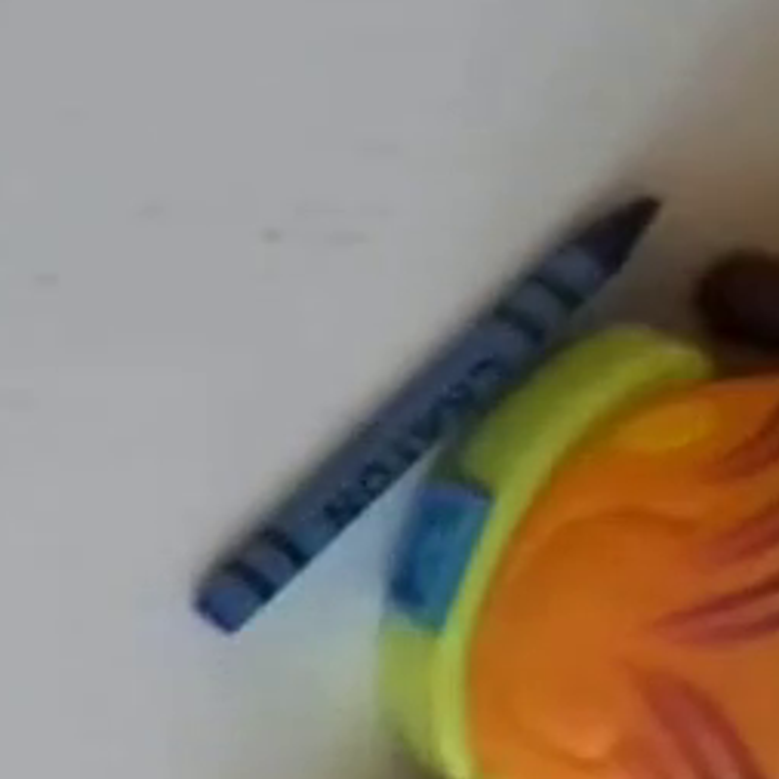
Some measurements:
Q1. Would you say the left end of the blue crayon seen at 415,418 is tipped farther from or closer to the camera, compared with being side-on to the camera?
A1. closer to the camera

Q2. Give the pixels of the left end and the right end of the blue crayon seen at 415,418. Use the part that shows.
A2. 201,618 and 653,197

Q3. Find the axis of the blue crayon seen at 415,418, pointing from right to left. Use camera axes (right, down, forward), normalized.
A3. x=-0.66, y=0.72, z=-0.24

